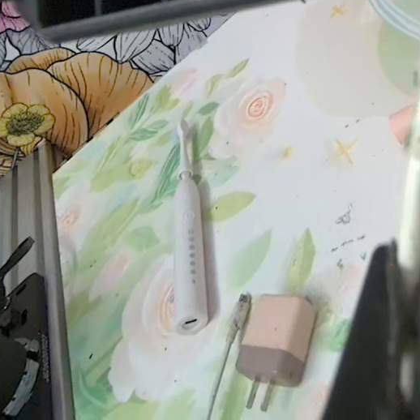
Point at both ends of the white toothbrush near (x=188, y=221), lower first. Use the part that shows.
(x=191, y=333) and (x=185, y=122)
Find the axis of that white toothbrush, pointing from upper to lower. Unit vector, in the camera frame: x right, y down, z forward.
x=0.10, y=0.71, z=-0.70
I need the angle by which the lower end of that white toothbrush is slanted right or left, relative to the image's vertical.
Right by 2°.
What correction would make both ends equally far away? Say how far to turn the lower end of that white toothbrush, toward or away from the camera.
Turn it away from the camera by 45°.
